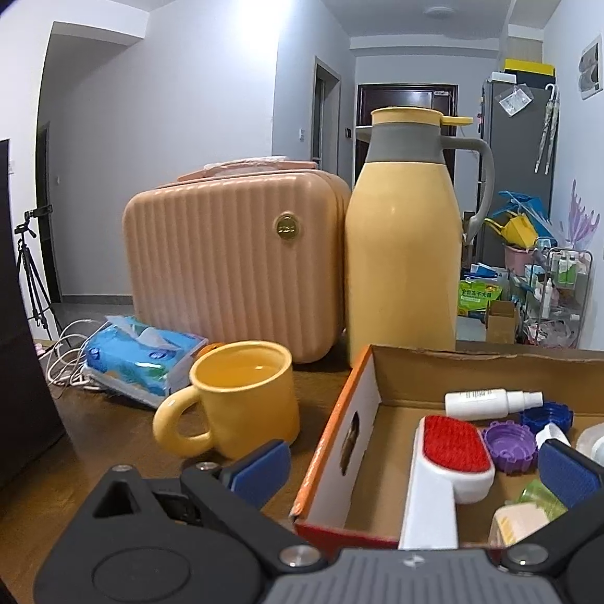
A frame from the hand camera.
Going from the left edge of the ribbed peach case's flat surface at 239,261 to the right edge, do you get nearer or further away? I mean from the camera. nearer
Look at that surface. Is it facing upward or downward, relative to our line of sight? down
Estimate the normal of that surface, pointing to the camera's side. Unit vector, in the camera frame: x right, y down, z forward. (-0.30, 0.31, -0.90)
